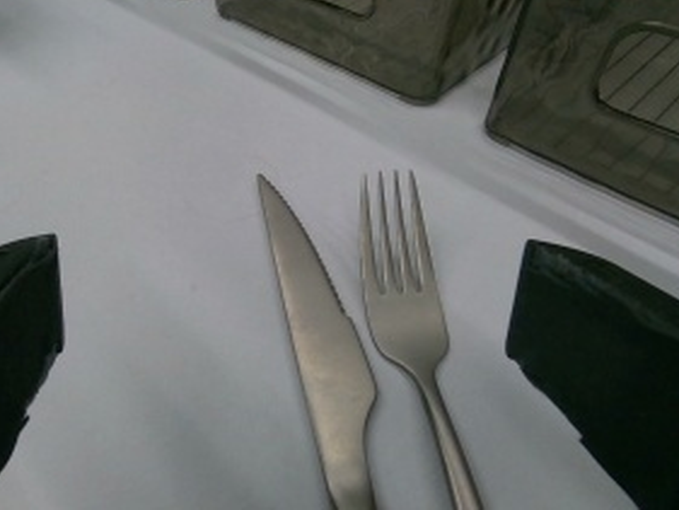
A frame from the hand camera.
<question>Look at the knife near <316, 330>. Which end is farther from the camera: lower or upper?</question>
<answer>upper</answer>
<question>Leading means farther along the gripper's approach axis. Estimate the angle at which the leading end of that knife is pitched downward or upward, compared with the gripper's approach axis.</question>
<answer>up by 29 degrees</answer>
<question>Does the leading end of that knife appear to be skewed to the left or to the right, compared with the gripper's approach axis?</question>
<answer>left</answer>
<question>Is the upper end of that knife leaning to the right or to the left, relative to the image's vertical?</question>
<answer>left</answer>
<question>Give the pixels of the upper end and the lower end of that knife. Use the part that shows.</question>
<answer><270, 174> and <370, 509></answer>
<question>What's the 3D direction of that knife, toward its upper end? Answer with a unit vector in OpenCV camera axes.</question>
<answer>(-0.28, -0.76, 0.59)</answer>
